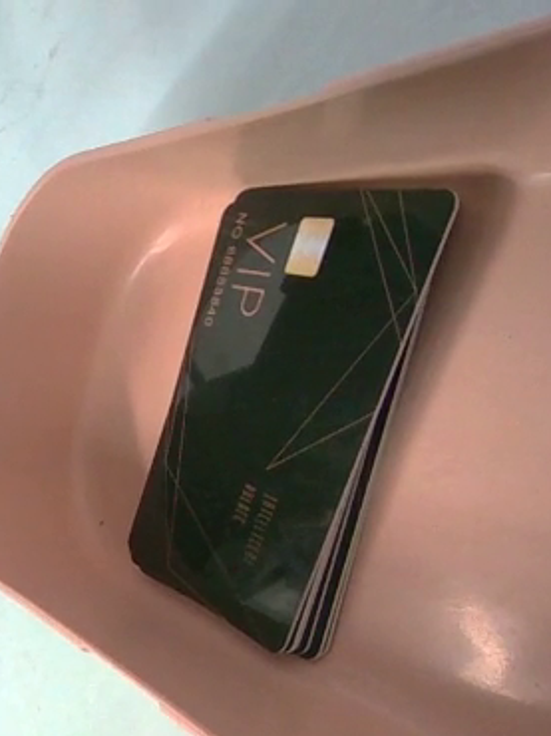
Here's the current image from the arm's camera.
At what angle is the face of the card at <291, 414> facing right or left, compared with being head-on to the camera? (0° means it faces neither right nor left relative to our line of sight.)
47 degrees left
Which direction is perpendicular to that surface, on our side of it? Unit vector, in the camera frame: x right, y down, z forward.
(-0.73, -0.17, -0.66)
